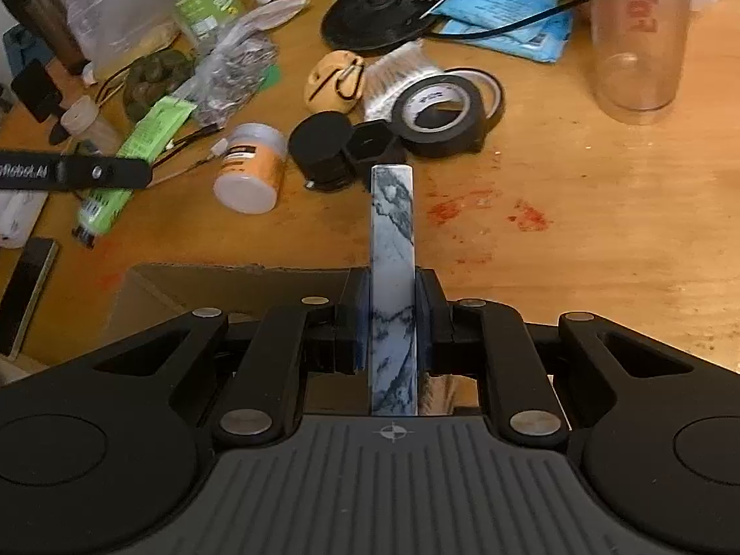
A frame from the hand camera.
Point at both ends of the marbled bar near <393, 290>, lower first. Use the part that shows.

<394, 415> and <392, 165>

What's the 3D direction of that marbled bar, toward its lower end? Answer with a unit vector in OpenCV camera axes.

[0.00, 0.98, -0.18]

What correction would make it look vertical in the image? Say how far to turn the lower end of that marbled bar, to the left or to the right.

turn it left by 1°

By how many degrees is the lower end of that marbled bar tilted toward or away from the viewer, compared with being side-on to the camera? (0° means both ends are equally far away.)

toward by 9°

